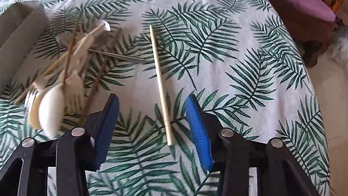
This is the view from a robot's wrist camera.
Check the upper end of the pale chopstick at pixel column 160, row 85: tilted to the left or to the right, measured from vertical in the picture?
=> Left
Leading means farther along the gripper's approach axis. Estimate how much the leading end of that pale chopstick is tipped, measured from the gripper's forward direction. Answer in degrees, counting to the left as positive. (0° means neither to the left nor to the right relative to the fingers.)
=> 8
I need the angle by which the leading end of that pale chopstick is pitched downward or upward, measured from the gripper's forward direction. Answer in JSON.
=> {"direction": "up", "degrees": 33}
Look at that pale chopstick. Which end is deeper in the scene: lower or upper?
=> Upper
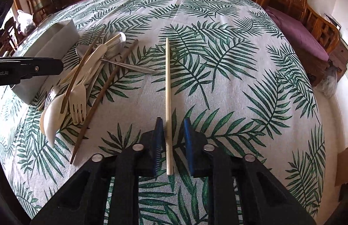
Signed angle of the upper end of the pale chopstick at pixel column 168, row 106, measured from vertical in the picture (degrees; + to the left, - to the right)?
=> 1
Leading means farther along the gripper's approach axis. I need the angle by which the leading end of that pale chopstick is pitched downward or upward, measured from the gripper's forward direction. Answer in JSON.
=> {"direction": "up", "degrees": 41}
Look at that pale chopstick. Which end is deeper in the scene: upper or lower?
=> Upper
